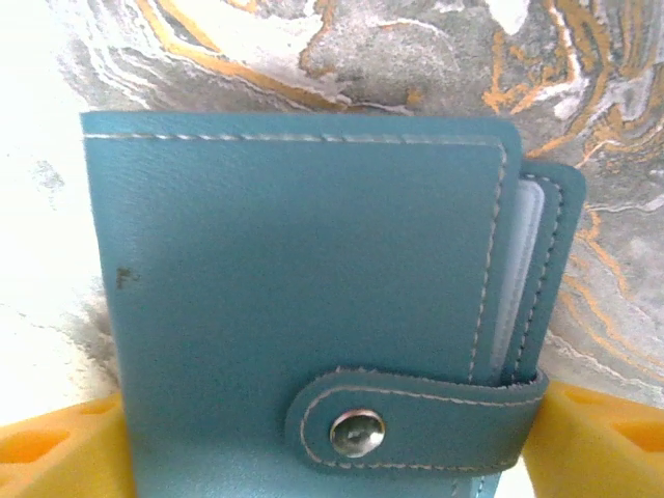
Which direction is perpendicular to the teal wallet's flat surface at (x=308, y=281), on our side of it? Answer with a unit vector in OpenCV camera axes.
(0.08, 0.32, -0.95)
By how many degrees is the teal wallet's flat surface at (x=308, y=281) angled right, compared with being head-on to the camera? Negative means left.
2
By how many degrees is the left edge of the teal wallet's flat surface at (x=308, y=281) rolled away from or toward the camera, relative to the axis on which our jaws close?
5 deg toward
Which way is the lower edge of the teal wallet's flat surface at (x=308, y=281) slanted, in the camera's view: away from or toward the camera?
Away
